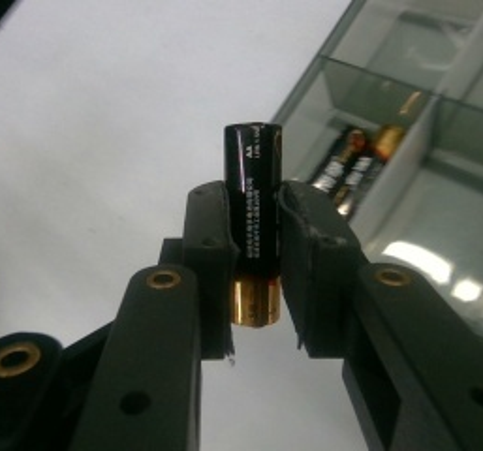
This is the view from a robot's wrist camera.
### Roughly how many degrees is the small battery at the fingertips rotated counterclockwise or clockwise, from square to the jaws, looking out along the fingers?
counterclockwise by 3°

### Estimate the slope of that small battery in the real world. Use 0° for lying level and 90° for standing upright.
32°

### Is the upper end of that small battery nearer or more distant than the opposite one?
nearer

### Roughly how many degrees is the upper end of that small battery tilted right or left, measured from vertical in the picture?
left by 2°

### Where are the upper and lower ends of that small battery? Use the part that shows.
(253,123) and (258,325)

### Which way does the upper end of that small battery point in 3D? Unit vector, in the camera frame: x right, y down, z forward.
[-0.04, -0.97, -0.25]

